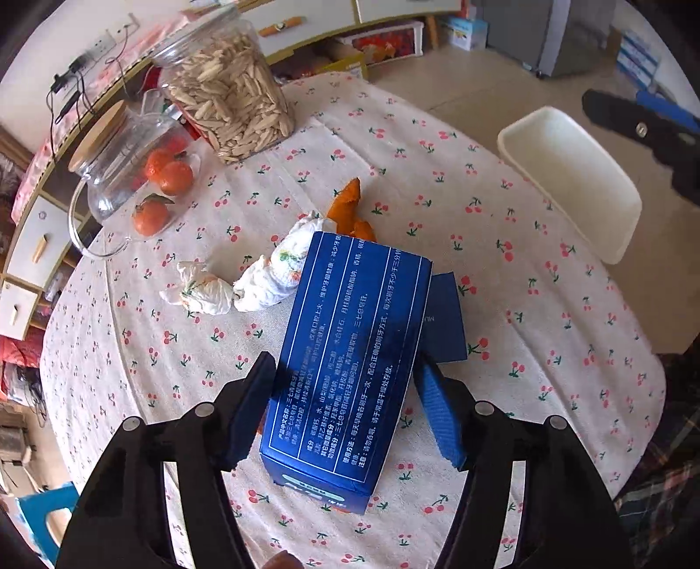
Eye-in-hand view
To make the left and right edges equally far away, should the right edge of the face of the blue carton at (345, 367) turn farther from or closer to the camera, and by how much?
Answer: Turn it farther from the camera by 7 deg
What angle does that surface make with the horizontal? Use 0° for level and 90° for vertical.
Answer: 3 deg
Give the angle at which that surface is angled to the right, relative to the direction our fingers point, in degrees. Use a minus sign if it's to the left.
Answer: -9
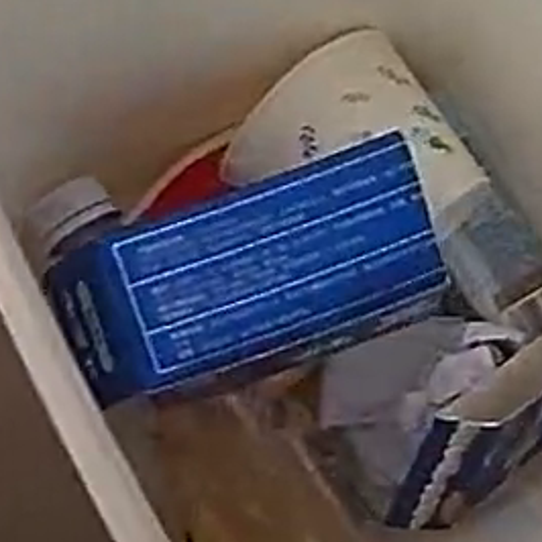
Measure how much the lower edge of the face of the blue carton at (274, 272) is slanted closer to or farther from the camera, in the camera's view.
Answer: Closer by 2 deg
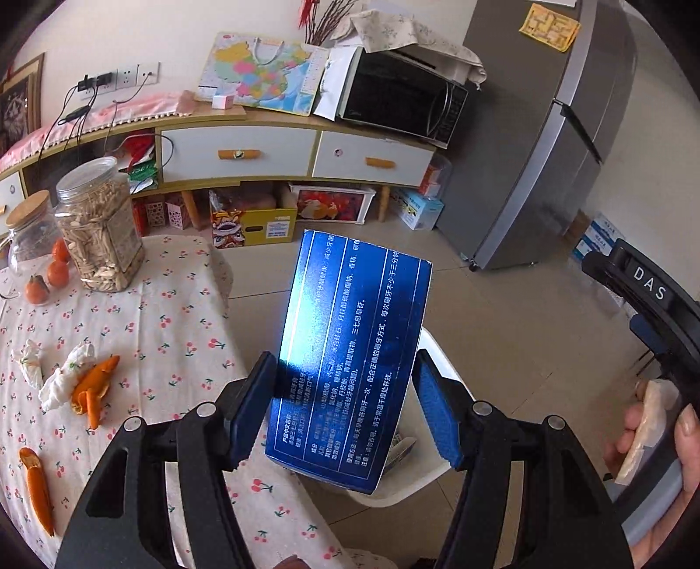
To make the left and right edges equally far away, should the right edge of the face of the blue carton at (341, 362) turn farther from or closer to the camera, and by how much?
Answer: Turn it farther from the camera by 7 deg
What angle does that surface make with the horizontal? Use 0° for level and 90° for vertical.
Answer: 43 deg
